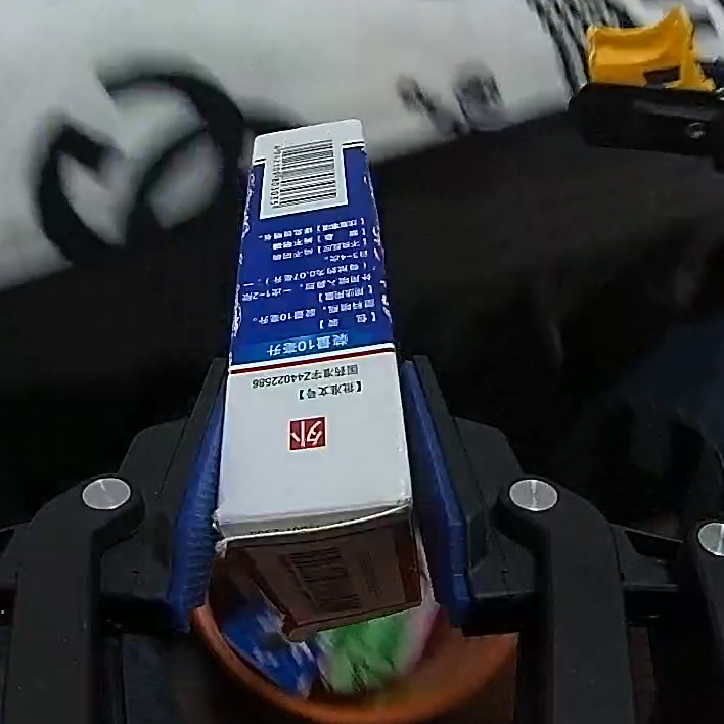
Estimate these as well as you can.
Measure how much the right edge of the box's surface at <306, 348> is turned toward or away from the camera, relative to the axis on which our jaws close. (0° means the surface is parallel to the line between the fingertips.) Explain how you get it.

Normal (right, down, forward): x=-0.10, y=-0.63, z=-0.77
Line between the fingertips: x=1.00, y=0.00, z=0.07
Result: toward the camera by 9°

